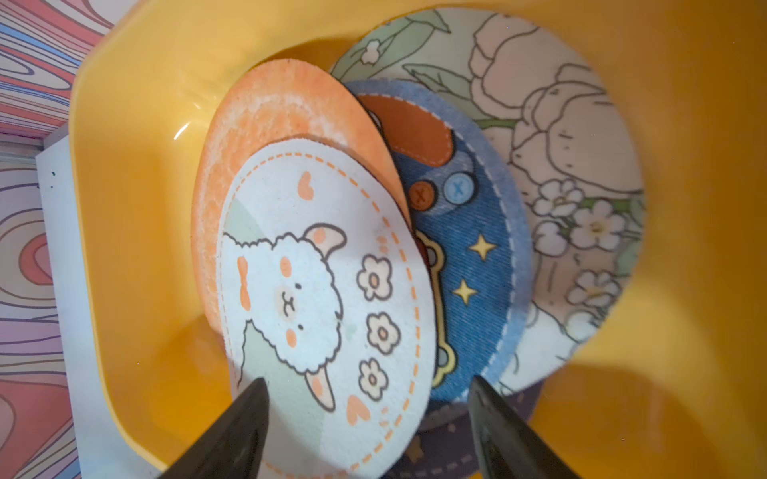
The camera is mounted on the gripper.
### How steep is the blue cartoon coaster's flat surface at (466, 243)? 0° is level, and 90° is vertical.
2°

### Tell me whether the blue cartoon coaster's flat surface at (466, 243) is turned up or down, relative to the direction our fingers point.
up

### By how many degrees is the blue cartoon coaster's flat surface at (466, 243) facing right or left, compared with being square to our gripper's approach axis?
28° left

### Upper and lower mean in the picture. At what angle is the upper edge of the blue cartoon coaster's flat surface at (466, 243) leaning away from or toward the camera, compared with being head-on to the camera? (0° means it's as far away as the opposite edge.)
5° toward the camera

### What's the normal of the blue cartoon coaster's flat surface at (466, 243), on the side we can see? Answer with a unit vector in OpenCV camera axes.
(-0.41, 0.08, -0.91)

